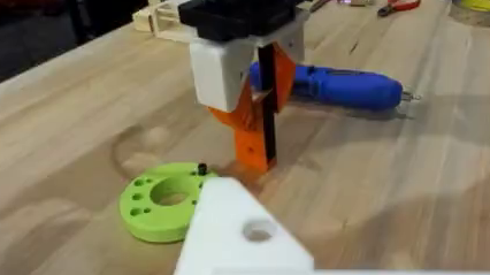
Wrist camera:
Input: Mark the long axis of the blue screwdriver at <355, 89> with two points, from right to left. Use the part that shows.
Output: <419, 97> and <293, 81>
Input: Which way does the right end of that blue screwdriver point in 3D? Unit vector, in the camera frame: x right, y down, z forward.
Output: x=0.91, y=0.16, z=-0.39
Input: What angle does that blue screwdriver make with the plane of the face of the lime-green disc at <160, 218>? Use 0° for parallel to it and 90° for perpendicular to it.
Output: 2 degrees
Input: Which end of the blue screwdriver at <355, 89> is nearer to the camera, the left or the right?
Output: the right end
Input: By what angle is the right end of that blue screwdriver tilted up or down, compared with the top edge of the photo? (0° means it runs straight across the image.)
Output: 7 degrees down
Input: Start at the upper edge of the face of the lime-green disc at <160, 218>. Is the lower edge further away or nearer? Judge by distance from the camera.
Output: nearer
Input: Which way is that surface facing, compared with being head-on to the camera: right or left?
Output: left
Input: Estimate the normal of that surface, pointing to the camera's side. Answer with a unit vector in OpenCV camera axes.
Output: x=-0.08, y=-0.81, z=-0.58
